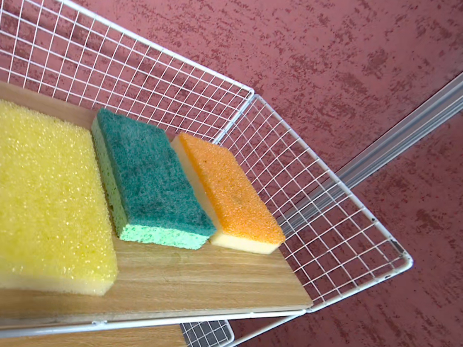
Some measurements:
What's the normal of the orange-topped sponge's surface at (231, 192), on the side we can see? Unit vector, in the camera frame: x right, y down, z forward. (0.64, -0.69, -0.34)
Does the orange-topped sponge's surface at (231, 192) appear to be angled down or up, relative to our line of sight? Up
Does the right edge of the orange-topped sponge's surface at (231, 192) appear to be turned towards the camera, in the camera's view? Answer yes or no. No
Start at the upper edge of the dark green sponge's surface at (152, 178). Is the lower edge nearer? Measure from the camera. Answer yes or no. Yes
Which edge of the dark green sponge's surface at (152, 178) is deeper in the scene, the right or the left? The right edge
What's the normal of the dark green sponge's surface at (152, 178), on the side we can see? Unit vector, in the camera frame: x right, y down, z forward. (0.62, -0.71, -0.35)
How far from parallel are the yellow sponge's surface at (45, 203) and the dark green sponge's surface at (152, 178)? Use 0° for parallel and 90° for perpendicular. 2°
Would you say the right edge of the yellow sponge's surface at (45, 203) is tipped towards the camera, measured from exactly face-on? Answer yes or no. No
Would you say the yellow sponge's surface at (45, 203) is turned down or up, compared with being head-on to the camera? Up
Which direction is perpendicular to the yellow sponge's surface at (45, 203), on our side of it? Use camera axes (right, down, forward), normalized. (0.65, -0.68, -0.35)
